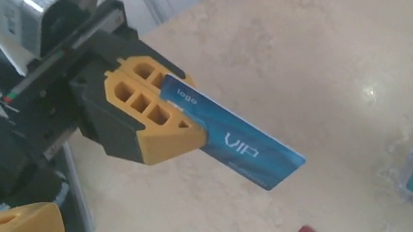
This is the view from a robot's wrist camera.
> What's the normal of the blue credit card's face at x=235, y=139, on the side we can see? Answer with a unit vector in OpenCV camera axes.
(-0.46, 0.69, -0.56)
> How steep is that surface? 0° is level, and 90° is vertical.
82°
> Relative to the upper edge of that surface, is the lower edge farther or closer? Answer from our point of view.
farther
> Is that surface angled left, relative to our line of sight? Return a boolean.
true
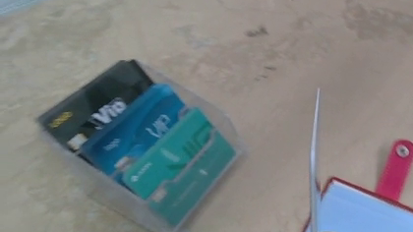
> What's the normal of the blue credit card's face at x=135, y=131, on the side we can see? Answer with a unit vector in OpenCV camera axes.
(0.47, -0.24, -0.85)
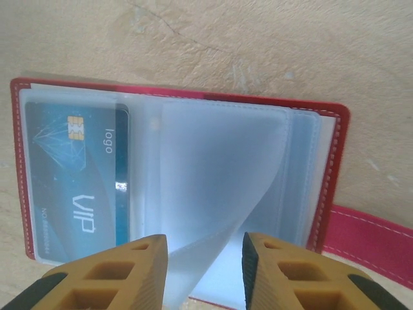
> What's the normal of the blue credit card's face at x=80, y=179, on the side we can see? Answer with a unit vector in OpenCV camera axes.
(-0.20, 0.24, -0.95)
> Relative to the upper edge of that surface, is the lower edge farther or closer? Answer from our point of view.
farther
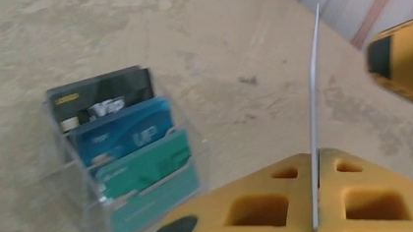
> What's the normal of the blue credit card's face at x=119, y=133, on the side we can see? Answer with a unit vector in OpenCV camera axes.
(0.64, -0.13, -0.75)
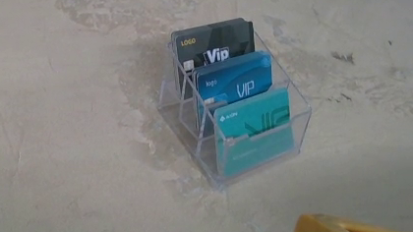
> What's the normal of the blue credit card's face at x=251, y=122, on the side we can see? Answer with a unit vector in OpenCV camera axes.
(0.64, 0.03, -0.76)
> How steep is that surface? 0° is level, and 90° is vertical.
41°
